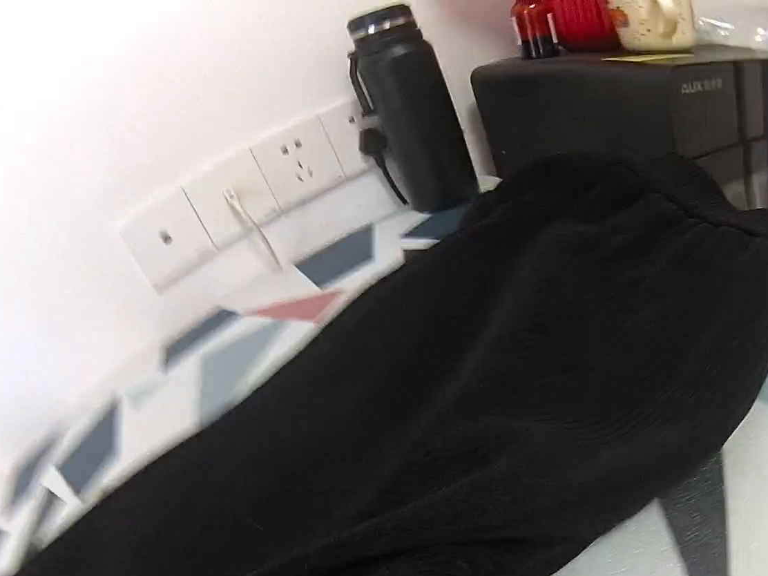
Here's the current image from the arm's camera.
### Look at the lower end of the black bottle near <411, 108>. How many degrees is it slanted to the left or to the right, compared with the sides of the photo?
22 deg right

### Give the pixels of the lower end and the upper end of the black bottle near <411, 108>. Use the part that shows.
<450, 207> and <369, 12>

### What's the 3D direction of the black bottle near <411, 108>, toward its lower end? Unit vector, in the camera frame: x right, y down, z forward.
(0.39, 0.82, 0.41)

